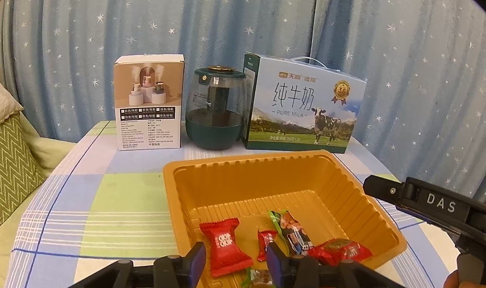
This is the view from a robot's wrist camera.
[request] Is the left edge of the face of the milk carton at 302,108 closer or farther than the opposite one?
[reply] closer
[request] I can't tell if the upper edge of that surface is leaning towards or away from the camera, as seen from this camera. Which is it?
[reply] towards the camera
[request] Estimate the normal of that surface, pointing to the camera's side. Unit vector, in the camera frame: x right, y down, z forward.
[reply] (0.21, 0.43, -0.88)
